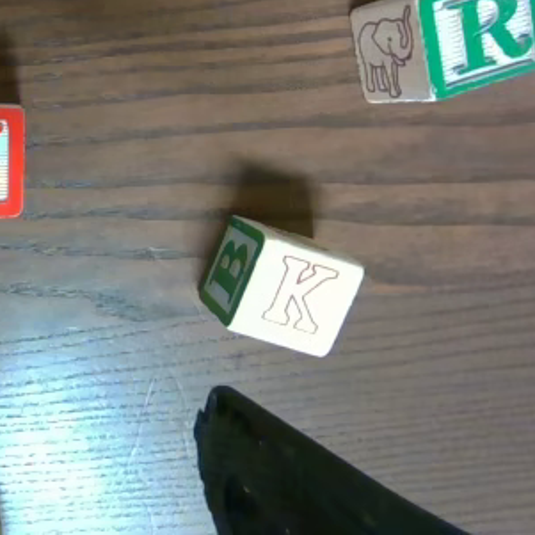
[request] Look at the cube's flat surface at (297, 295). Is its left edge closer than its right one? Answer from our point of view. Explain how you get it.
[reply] Normal (right, down, forward): x=0.38, y=0.30, z=-0.88
Result: yes
